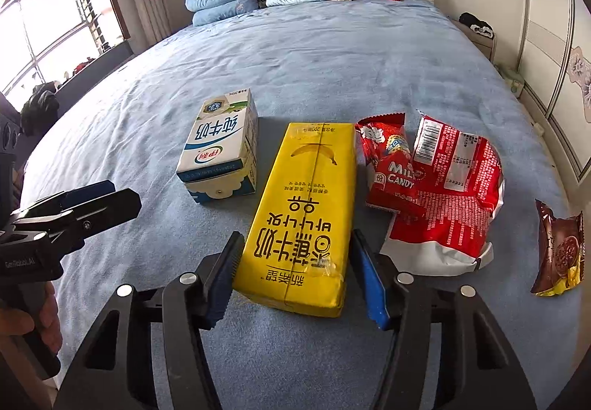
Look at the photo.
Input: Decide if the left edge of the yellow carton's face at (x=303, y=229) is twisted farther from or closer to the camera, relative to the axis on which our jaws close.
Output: farther
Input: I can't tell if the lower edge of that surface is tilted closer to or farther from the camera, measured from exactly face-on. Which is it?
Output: closer
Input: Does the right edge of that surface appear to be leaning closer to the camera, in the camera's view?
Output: yes
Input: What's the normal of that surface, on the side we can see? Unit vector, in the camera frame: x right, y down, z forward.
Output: [-0.18, -0.55, -0.82]
